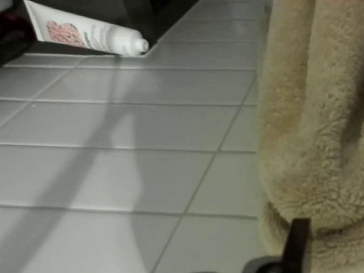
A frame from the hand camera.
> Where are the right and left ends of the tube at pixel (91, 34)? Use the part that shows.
(148, 46) and (24, 20)
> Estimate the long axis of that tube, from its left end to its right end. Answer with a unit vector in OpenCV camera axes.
(0.86, 0.19, -0.47)
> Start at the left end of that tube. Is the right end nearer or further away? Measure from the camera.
Nearer.
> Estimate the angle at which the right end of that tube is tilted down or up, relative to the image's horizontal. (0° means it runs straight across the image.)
Down by 12 degrees.
